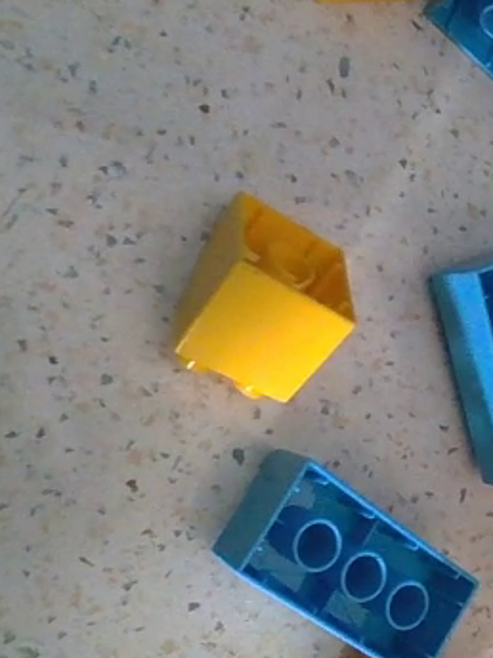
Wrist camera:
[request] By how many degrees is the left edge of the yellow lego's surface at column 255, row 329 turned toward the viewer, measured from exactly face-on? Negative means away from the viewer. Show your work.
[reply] Normal (right, down, forward): (-0.03, 0.57, -0.82)
Result: -1
